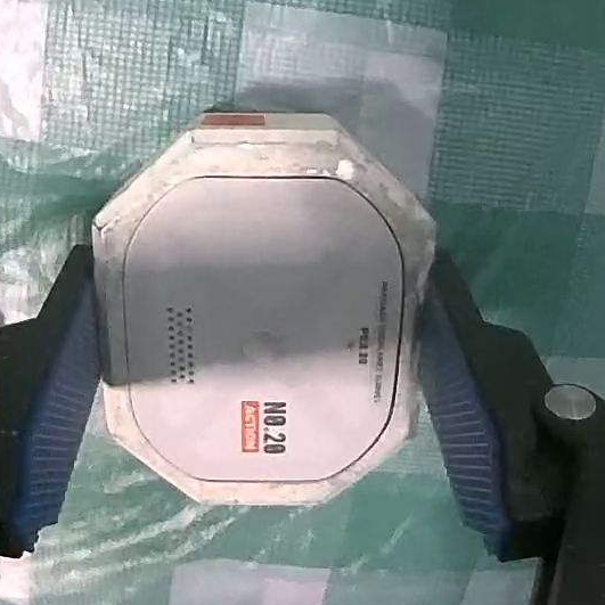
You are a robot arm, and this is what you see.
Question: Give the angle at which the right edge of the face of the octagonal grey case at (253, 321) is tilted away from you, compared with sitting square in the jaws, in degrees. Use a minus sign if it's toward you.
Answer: -1

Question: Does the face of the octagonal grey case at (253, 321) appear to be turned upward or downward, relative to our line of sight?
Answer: downward

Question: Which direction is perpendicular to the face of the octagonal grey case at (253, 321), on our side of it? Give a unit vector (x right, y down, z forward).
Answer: x=0.04, y=0.34, z=-0.94

